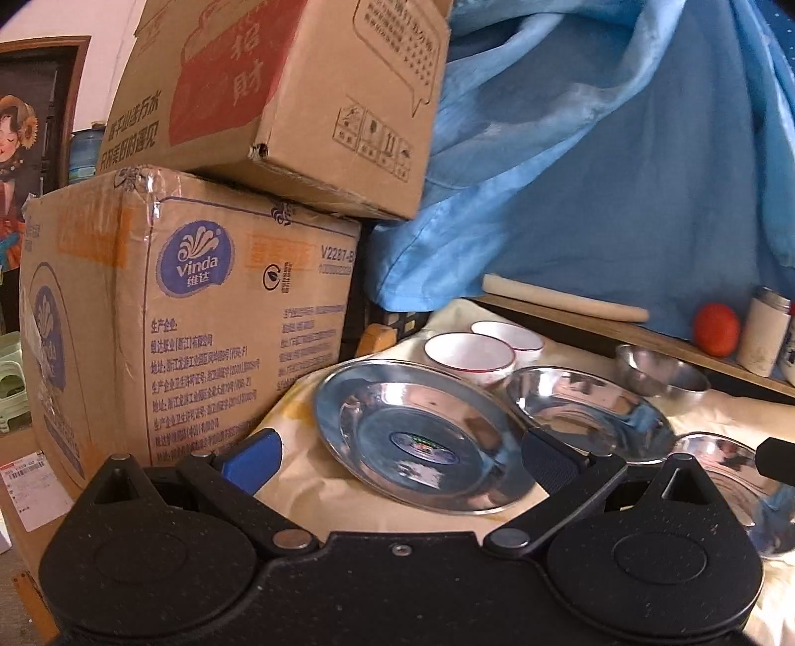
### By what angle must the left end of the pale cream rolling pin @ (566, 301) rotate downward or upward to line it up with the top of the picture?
Turn it 12° downward

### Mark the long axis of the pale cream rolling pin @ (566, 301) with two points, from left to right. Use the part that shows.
(482, 284) and (648, 320)

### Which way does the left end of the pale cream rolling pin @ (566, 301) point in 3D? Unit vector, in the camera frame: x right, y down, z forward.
(-0.96, -0.18, 0.22)

